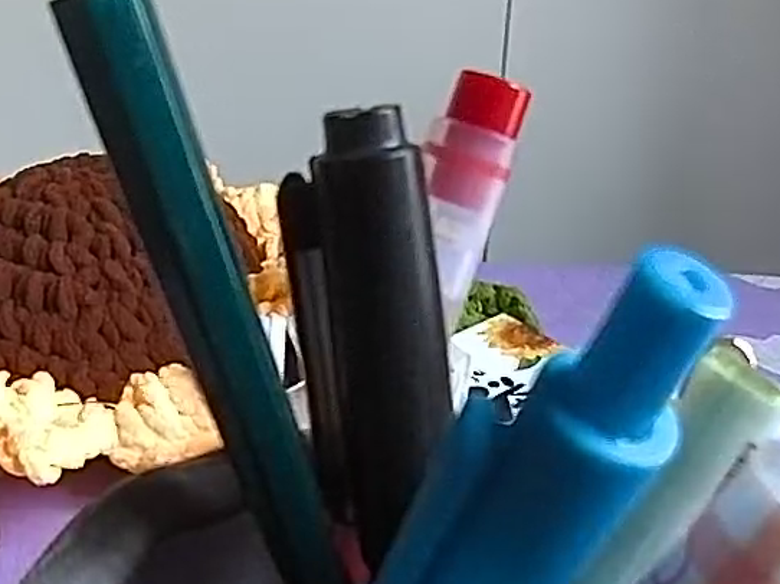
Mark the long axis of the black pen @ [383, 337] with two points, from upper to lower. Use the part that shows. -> [367, 107] and [399, 568]
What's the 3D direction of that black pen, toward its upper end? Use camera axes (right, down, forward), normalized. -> [-0.06, -0.98, -0.17]
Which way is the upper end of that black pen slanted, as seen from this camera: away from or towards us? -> towards
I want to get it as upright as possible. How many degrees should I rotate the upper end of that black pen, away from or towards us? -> turn it 10° towards us
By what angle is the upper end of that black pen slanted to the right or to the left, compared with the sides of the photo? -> 4° left
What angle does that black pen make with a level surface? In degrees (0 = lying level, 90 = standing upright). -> 78°
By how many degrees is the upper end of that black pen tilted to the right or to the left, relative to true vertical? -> 8° left
